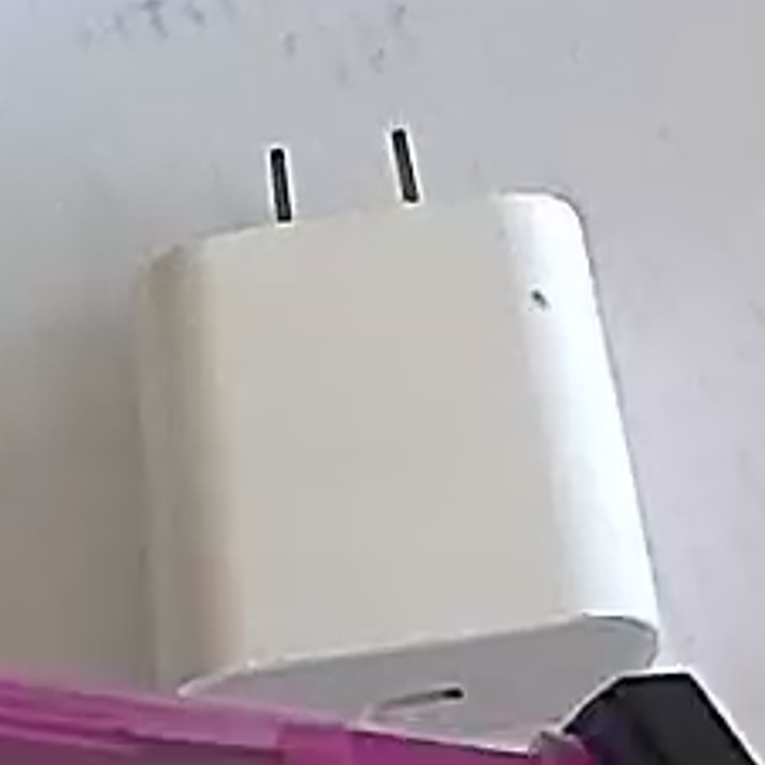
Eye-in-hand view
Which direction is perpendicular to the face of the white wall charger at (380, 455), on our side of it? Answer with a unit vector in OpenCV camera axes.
[-0.04, -0.45, -0.89]
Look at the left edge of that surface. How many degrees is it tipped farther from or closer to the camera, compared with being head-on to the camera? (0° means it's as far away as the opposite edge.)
farther by 2°
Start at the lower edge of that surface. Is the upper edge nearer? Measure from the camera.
nope
